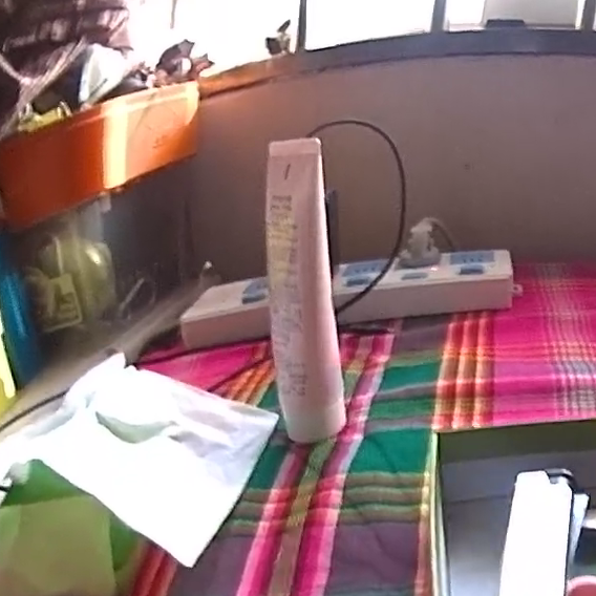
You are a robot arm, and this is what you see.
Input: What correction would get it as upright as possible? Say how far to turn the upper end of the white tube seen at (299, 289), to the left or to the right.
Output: Turn it left by 1°
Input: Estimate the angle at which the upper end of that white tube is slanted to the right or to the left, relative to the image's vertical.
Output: Left by 5°
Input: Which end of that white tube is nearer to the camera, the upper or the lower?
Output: Upper
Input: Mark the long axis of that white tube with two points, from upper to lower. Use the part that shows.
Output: (293, 137) and (319, 440)
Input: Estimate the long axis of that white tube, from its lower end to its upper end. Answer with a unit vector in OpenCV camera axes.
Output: x=-0.15, y=-0.96, z=-0.24
